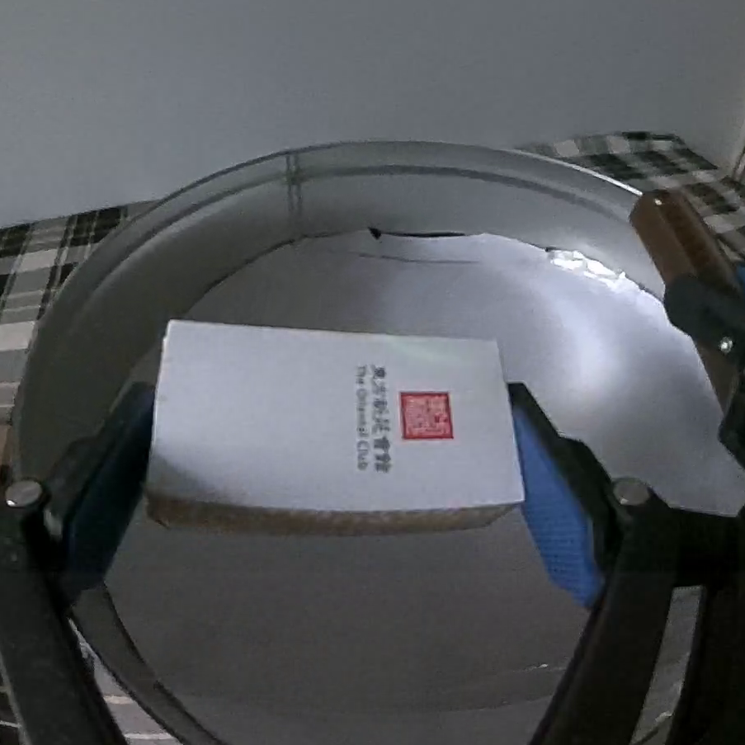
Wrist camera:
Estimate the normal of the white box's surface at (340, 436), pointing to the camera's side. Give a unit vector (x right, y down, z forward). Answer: [0.16, -0.43, -0.89]
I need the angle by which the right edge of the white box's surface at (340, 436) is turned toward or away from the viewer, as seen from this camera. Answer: away from the viewer by 6°
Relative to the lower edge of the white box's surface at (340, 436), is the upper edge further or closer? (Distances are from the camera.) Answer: further
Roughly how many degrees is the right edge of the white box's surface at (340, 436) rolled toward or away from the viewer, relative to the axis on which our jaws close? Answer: away from the viewer by 4°
